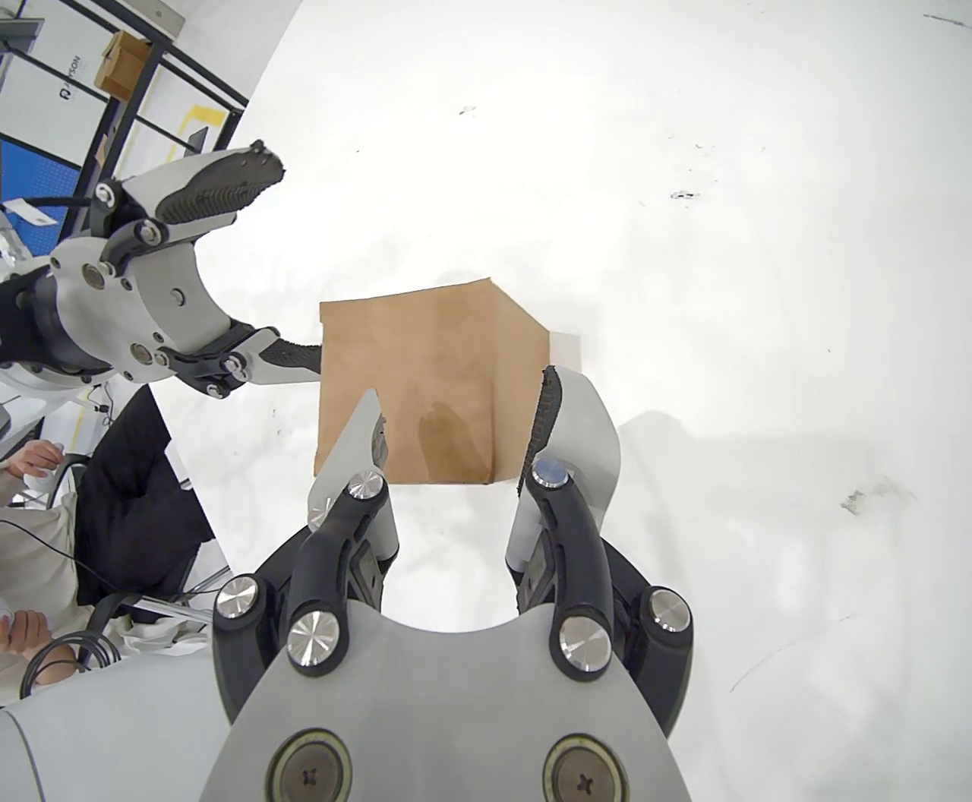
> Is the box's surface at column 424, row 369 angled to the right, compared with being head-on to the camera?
no
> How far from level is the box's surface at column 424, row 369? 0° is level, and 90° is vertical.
13 degrees
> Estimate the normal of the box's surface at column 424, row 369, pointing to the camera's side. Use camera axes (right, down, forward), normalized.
[-0.27, -0.06, -0.96]
